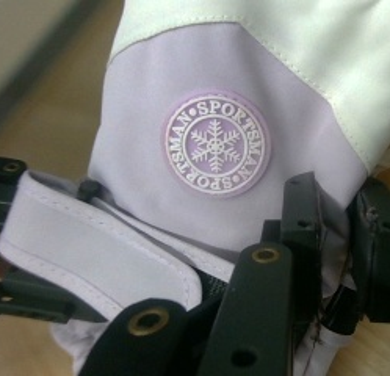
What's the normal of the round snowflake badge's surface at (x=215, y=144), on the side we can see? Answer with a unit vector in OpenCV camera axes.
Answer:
(-0.29, 0.29, -0.91)
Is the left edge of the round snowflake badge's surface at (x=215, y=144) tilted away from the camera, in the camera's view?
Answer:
yes
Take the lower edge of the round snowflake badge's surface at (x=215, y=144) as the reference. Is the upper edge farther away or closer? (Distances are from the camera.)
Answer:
closer
